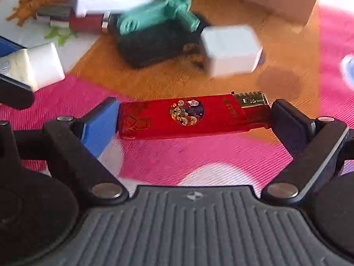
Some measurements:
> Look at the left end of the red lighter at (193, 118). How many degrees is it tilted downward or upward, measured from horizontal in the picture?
Down by 5°.
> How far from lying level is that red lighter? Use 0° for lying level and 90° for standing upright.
5°.
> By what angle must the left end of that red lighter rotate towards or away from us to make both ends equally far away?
Turn it away from us by 5°.
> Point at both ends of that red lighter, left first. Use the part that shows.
(115, 123) and (270, 108)
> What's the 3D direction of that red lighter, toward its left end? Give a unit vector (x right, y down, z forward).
x=-1.00, y=0.09, z=-0.02
